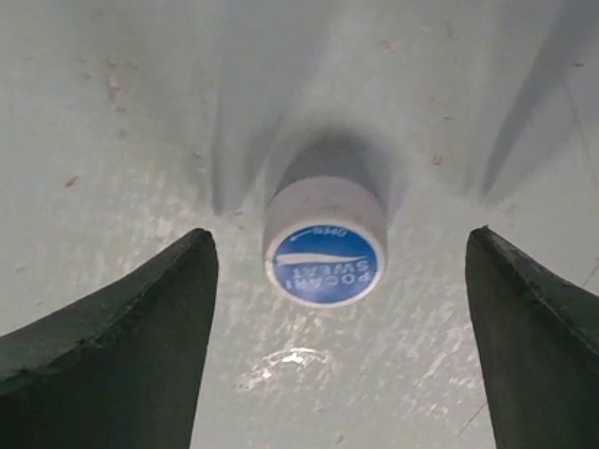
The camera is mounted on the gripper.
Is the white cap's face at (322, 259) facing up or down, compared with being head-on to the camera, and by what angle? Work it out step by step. Normal (right, down, forward): x=-0.06, y=0.56, z=-0.83
Result: 37 deg down
